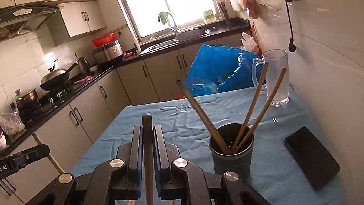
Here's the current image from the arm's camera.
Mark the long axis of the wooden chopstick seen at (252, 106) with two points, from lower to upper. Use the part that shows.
(232, 149) and (266, 61)
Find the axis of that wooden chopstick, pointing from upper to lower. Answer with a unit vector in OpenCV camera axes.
x=-0.30, y=0.91, z=0.28
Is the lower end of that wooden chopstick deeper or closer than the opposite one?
Deeper
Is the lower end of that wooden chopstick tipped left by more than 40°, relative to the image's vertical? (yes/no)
No
